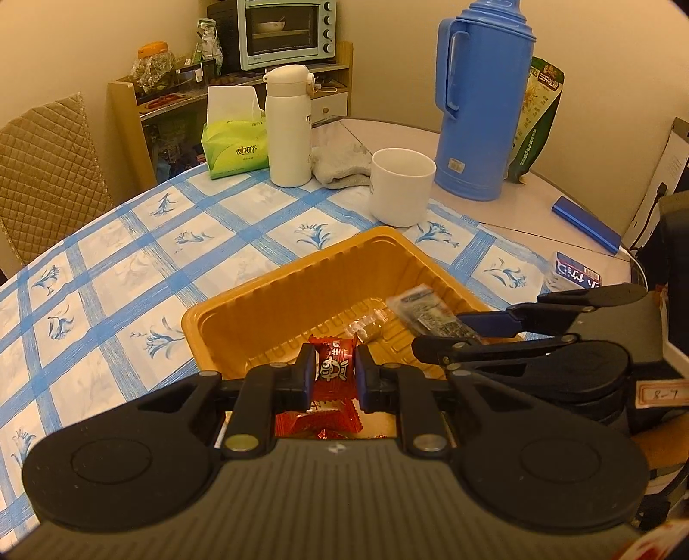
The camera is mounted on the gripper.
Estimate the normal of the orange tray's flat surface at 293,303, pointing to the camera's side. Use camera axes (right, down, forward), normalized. (0.57, 0.39, -0.72)
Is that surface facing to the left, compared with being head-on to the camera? Nope
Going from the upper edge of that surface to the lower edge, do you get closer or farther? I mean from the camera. Farther
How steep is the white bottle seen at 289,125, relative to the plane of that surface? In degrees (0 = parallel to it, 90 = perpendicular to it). 16 deg
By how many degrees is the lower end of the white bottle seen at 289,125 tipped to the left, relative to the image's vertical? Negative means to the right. 0
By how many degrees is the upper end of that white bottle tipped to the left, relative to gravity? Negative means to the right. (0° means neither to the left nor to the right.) -3
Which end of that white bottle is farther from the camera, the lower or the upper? The lower end
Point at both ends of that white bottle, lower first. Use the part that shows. 289,186 and 290,64
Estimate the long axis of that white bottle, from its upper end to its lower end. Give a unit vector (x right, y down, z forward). (-0.08, 0.71, 0.70)
